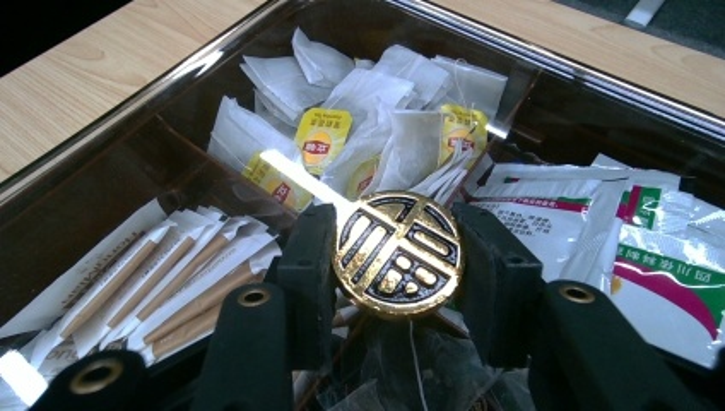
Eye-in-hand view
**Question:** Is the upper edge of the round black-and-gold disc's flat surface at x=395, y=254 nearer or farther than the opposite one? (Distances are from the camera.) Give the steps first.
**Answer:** Normal (right, down, forward): (-0.07, -0.60, -0.80)
Result: farther

